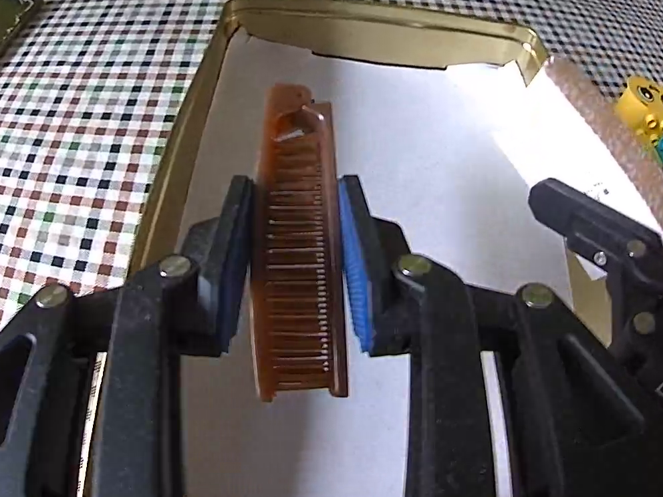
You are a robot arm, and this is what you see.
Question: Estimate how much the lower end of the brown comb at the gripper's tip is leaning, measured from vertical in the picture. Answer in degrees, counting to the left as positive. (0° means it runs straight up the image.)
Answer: 0

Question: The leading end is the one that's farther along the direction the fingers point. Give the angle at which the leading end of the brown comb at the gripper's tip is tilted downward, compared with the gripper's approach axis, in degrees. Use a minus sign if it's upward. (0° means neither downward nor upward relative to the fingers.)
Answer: -36

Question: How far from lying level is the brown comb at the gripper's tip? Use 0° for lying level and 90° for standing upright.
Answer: 6°

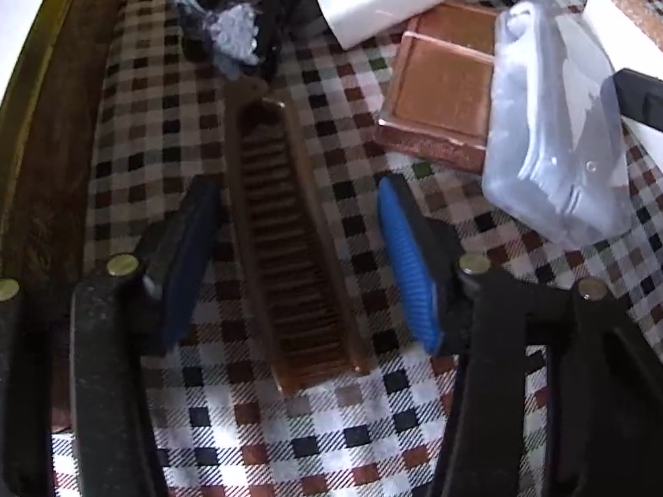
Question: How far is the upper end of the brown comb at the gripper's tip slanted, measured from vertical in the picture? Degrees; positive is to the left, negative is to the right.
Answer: 12

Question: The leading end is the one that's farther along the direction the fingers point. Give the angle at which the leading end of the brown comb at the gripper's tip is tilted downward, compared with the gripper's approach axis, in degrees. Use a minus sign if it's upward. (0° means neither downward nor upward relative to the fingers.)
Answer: -33

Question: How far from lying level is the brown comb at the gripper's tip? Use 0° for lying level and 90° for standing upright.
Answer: 0°

